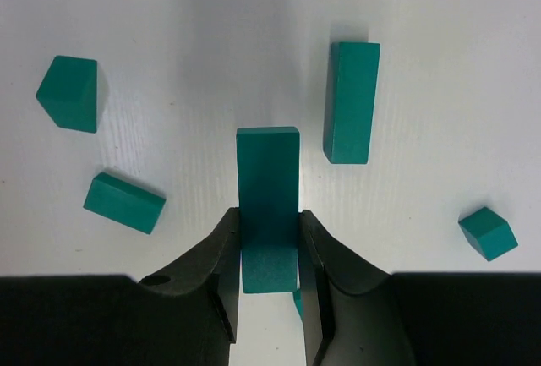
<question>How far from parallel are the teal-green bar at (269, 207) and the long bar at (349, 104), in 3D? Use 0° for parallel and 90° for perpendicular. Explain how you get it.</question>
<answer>Ends: lower (267, 292); upper (270, 127)
Axis, upper to lower (right, down, forward): [-0.02, 0.95, 0.31]
Other ends: upper (354, 40); lower (344, 164)
Other axis, lower to upper: [0.01, -0.94, -0.34]
Result: 2°</answer>
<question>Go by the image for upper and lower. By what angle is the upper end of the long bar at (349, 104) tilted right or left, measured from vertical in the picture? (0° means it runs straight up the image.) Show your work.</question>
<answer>Ends: upper (354, 40); lower (344, 164)
Result: 5° right</answer>
